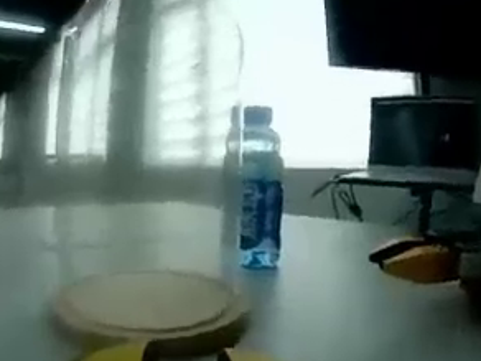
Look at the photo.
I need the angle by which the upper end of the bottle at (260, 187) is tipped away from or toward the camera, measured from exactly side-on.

0 deg

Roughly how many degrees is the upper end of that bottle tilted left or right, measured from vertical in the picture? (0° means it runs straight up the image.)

0 deg

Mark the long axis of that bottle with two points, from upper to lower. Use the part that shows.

(259, 106) and (260, 268)

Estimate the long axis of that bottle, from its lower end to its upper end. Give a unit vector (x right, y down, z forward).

x=0.00, y=-1.00, z=0.03

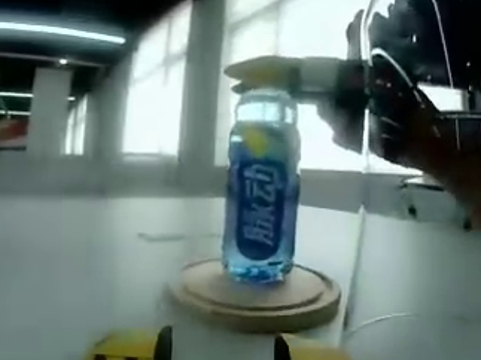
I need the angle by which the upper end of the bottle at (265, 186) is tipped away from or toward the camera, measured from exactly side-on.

6 deg toward the camera

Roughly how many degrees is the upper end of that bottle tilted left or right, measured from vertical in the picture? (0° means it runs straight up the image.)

3 deg right

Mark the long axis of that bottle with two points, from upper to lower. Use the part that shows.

(268, 89) and (260, 282)

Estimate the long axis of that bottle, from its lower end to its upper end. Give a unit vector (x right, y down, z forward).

x=0.04, y=-1.00, z=-0.08

